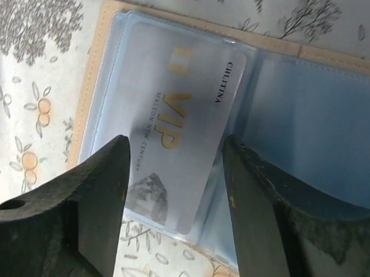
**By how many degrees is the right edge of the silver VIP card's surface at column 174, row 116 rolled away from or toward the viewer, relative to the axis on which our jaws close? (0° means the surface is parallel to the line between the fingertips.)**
22 degrees toward

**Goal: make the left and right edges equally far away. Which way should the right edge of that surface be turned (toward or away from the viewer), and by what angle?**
turn it 23 degrees away from the viewer

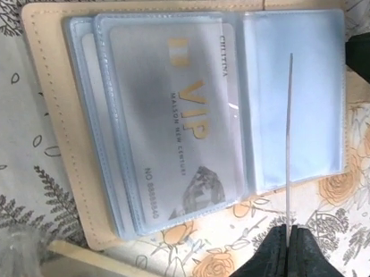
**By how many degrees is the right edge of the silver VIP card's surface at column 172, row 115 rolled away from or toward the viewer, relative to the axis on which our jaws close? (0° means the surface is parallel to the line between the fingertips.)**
37 degrees away

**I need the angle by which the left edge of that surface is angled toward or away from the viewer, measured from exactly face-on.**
21 degrees toward

